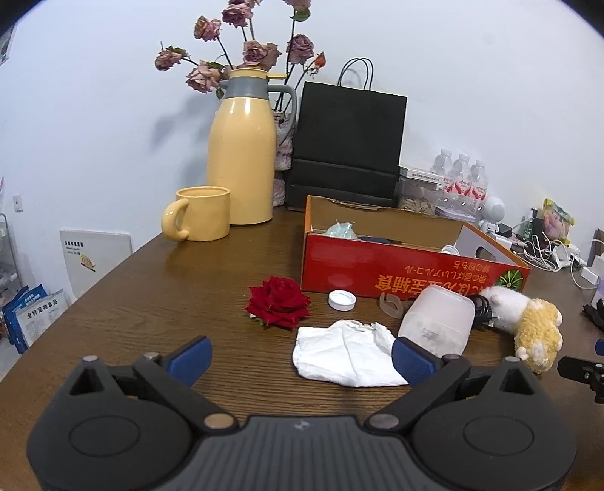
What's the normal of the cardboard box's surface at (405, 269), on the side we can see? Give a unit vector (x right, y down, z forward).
(-0.04, 0.40, -0.92)

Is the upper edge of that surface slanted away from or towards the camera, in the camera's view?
towards

